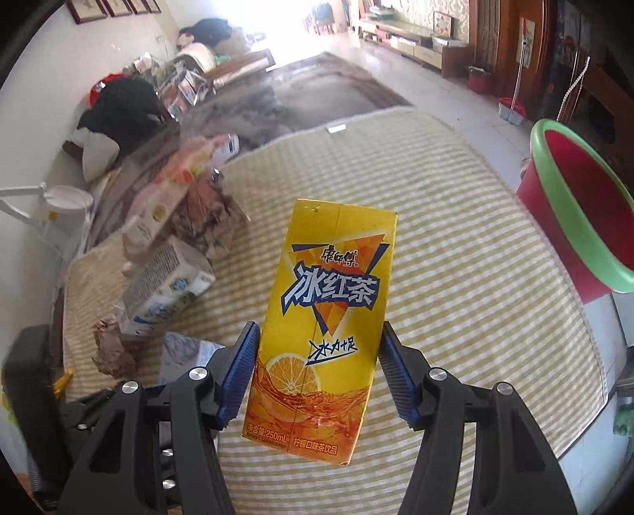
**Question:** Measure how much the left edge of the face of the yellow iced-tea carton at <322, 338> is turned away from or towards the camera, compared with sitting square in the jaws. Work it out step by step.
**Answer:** Normal (right, down, forward): (-0.14, -0.39, -0.91)
Line between the fingertips: (1.00, 0.00, 0.00)
Result: Away from the camera by 8°

